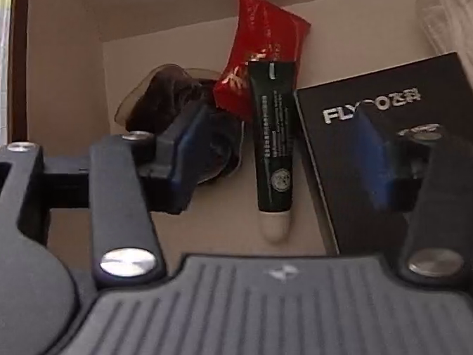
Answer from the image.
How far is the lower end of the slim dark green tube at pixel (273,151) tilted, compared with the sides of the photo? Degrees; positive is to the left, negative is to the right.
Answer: -2
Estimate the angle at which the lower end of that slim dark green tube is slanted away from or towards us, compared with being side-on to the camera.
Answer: away from us by 5 degrees
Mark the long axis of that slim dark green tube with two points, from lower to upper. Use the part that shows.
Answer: (277,242) and (270,60)
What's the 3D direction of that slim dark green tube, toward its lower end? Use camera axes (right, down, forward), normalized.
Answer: [0.03, 0.99, 0.13]
